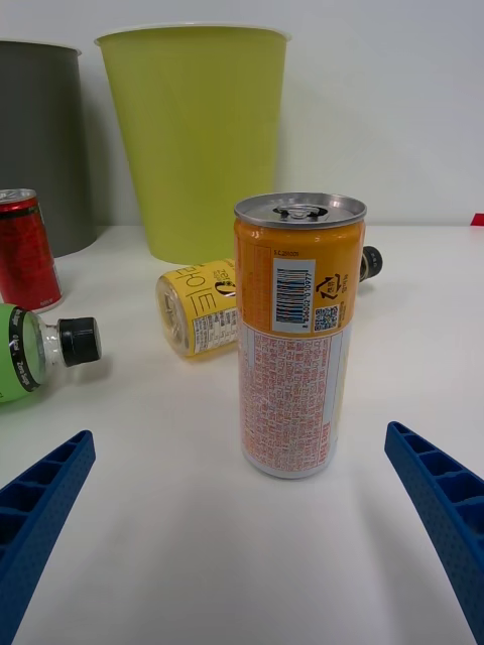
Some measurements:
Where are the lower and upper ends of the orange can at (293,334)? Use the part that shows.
(290,477) and (296,193)

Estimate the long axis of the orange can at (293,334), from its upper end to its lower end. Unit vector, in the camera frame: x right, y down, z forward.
[0.05, 0.86, 0.51]

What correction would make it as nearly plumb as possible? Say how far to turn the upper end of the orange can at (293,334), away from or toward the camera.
turn it away from the camera by 1 degree

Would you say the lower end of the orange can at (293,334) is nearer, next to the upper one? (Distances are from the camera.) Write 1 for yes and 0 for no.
0

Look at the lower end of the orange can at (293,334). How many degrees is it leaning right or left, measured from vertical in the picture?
left by 1 degree

